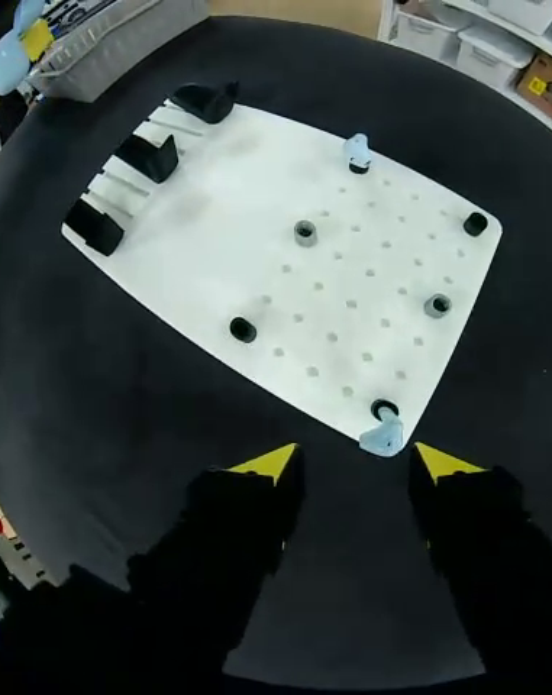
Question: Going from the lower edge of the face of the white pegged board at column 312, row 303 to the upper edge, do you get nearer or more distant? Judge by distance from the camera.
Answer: More distant.

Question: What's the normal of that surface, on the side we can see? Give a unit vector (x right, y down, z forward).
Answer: (-0.17, -0.11, -0.98)

